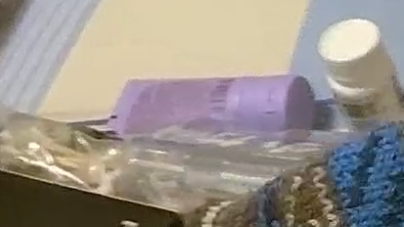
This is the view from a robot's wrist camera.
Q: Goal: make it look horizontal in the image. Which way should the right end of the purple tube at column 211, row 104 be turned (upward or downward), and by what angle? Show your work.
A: Ends: right column 314, row 103; left column 109, row 105
Result: turn it 1 degree downward
